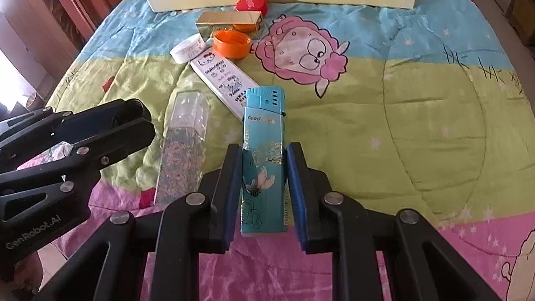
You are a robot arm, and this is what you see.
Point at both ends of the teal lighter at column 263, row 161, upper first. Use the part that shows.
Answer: column 263, row 85 and column 262, row 235
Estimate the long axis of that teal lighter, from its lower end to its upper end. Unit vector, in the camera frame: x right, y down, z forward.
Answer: (0.00, -0.95, 0.30)
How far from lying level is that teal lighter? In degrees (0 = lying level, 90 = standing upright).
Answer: 6 degrees.
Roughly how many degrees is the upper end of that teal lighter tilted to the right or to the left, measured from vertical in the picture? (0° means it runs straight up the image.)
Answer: To the right by 1 degree.
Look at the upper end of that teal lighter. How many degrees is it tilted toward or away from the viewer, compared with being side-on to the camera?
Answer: Away from the viewer by 17 degrees.
